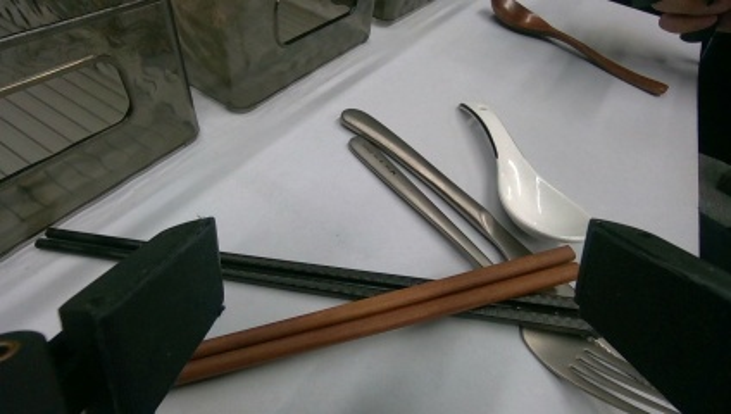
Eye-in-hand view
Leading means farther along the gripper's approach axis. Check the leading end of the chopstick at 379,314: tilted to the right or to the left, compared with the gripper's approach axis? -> right
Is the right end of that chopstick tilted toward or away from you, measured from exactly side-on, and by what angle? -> away by 16°
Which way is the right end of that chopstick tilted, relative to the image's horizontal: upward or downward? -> up
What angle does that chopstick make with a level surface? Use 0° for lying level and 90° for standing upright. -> 4°
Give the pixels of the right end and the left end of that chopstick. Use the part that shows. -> 575,260 and 176,367
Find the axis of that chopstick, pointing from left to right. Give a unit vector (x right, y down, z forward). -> x=0.95, y=-0.19, z=0.24
